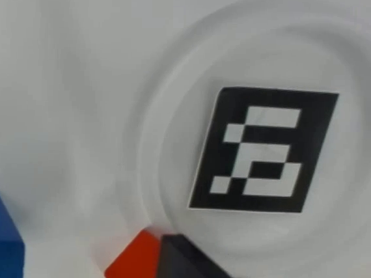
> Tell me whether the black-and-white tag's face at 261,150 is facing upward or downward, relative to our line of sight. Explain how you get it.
Normal (right, down, forward): [0.47, 0.21, -0.85]
Result: down
